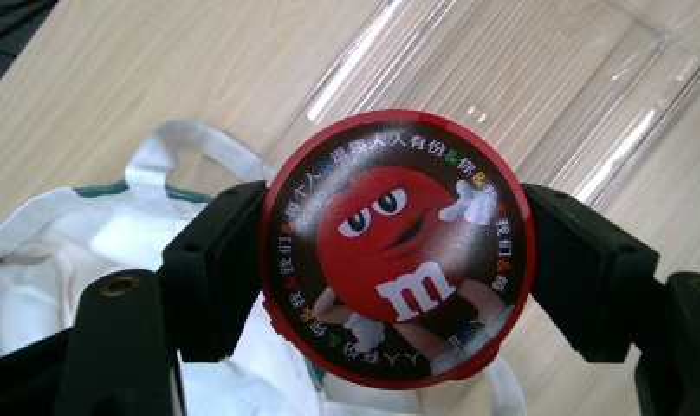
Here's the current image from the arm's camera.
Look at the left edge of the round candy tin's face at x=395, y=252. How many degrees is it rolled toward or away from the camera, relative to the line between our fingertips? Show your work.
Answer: Normal (right, down, forward): [-0.08, -0.01, -1.00]
Line between the fingertips: [1.00, 0.00, -0.05]
Result: Away by 2 degrees
